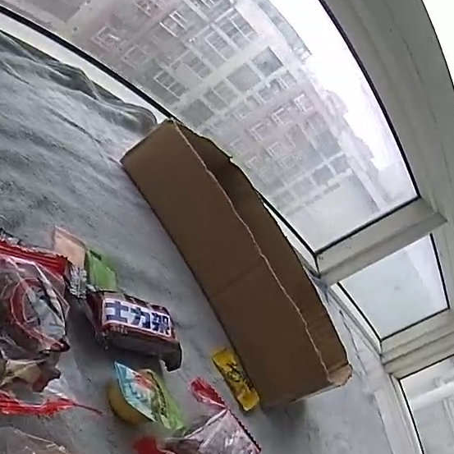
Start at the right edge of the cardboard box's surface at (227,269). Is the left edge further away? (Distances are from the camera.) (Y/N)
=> Y
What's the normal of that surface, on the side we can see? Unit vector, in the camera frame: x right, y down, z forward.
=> (-0.40, -0.06, -0.92)
